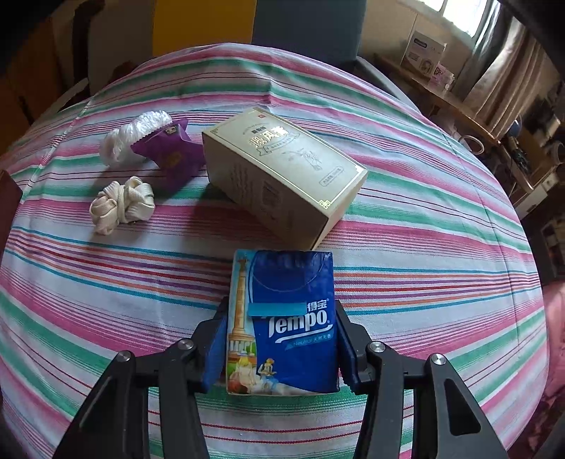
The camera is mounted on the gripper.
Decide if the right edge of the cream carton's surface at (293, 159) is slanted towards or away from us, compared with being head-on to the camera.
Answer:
away from us
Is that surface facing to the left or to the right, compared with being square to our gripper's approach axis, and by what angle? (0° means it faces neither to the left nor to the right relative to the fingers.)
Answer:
to the right by 9 degrees
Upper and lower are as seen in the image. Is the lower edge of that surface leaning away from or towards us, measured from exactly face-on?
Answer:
towards us
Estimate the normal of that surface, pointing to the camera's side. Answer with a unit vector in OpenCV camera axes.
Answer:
(0.13, -0.51, -0.85)
